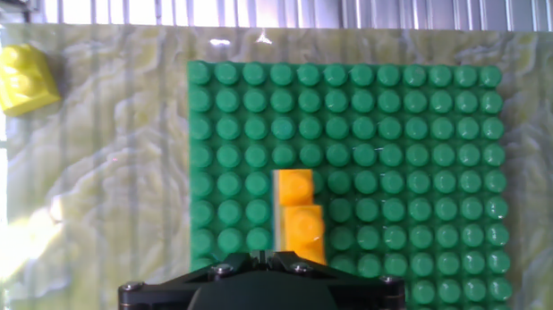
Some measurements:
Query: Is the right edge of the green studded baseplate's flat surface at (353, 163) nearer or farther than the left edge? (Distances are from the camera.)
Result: Farther.
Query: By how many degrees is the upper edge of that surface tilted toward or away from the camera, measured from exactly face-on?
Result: 0 degrees.
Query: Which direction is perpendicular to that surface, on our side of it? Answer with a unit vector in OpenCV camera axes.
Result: (0.12, -0.03, -0.99)
